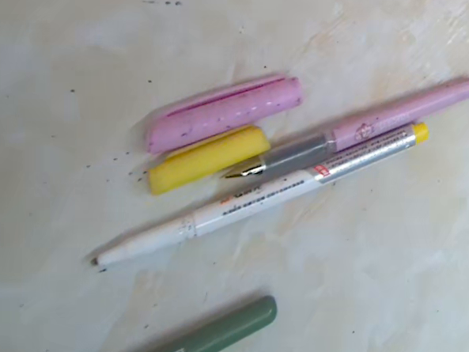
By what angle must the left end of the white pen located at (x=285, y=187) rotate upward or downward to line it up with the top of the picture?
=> turn it 22° up
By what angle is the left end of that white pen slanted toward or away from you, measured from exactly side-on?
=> 7° toward
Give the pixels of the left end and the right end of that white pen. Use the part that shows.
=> (x=93, y=265) and (x=427, y=129)
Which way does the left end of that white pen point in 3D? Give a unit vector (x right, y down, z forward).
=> (-0.96, 0.27, -0.06)
